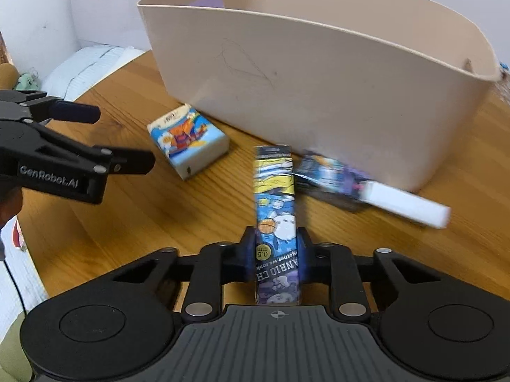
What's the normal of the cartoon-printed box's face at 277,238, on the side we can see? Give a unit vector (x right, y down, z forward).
x=-0.11, y=-0.53, z=-0.84
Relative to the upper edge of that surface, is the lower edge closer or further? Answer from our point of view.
Closer
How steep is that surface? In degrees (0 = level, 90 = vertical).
3 degrees
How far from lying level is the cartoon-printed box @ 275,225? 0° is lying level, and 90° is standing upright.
1 degree
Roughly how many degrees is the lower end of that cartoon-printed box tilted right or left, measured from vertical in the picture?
4 degrees right
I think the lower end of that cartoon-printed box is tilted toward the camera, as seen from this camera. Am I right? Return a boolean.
True
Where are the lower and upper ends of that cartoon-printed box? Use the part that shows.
280,304 and 270,145
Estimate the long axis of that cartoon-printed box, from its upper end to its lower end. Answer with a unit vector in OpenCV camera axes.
x=0.01, y=0.84, z=-0.54
